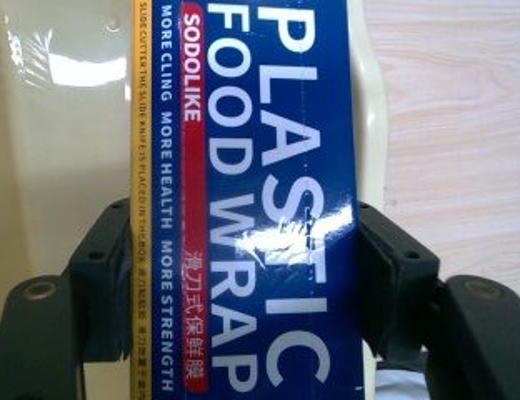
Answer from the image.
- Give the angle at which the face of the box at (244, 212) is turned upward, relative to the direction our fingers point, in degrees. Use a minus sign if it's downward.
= 23
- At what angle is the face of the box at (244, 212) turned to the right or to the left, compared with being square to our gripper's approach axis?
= to the right by 5 degrees
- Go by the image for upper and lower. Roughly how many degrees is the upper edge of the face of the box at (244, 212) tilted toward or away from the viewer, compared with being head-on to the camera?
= away from the viewer by 2 degrees
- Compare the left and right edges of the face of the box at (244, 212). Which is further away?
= the right edge
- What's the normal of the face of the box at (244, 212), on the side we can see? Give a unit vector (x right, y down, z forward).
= x=0.24, y=-0.08, z=-0.97
